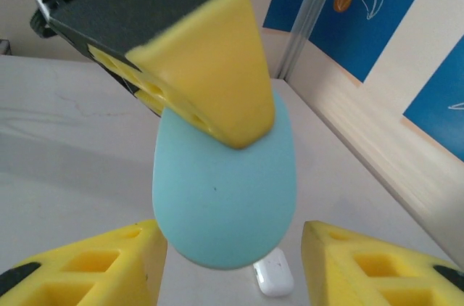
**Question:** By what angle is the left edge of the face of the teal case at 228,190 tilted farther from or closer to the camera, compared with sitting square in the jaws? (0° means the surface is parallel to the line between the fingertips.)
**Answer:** Closer by 3°

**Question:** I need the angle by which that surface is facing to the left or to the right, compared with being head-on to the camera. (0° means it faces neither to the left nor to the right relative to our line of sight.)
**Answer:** Right by 2°

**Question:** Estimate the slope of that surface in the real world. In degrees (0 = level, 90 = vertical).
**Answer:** 43°

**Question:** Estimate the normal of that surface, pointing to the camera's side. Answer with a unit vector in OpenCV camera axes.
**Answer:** [0.05, -0.14, -0.99]

